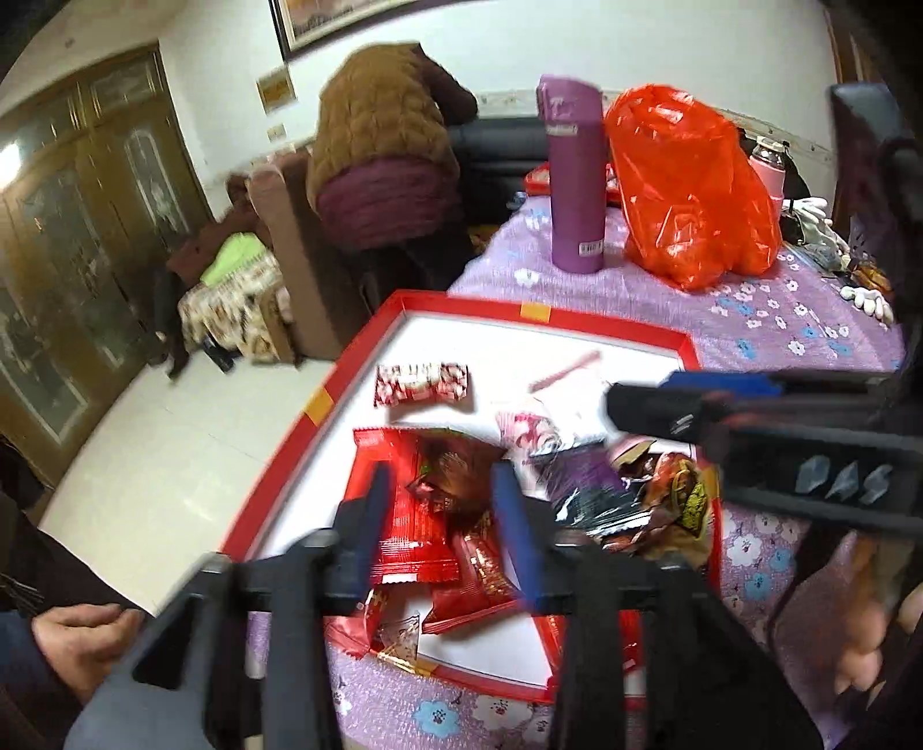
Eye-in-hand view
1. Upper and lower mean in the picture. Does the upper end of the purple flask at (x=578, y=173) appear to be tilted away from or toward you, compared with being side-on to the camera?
Toward
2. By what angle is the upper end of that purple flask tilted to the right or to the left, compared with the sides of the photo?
Left by 2°
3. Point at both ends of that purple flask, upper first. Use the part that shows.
(x=570, y=75) and (x=578, y=273)
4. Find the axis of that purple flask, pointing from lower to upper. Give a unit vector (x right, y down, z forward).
[-0.14, -0.71, -0.69]
